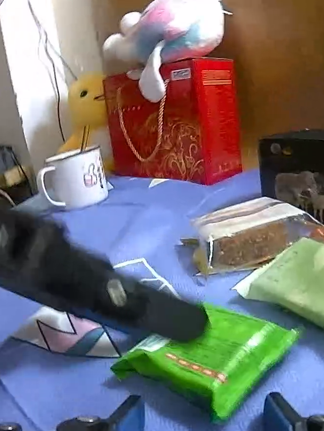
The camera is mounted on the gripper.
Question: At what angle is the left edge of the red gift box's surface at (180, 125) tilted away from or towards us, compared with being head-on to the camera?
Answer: 39° away

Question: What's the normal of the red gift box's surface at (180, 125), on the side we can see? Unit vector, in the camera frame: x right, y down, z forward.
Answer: x=-0.65, y=0.32, z=-0.69

